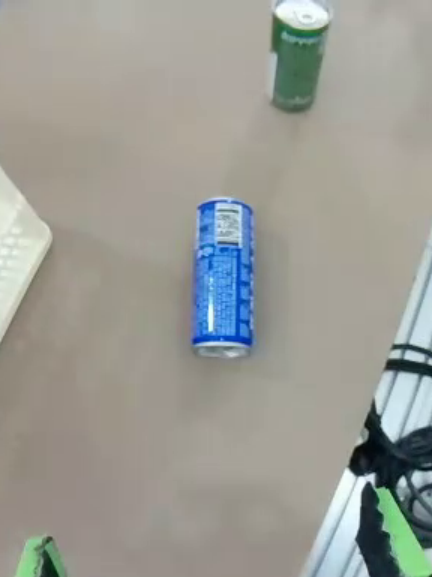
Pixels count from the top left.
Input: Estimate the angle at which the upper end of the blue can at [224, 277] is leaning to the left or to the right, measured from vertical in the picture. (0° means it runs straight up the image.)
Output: 1 degree to the right
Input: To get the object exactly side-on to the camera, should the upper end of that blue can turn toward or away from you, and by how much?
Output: turn it 15 degrees toward me
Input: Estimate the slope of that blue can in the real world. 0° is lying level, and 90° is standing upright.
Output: 0 degrees
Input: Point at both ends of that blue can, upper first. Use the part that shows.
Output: [225, 198] and [222, 357]
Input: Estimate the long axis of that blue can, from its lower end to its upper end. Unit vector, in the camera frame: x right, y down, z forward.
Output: (0.02, -0.97, 0.24)
